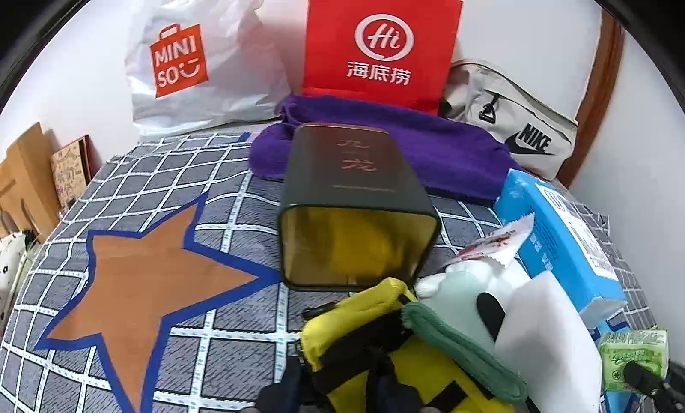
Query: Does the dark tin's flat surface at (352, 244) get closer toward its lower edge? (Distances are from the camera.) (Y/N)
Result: N
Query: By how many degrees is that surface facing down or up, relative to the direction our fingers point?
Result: 41 degrees down.
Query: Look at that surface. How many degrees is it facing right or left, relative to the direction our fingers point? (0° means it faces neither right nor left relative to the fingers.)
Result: 4 degrees right.
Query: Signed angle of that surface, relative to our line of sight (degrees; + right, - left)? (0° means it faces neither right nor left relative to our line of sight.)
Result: 8
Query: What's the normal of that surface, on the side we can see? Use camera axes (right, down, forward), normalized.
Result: [0.07, 0.60, -0.80]
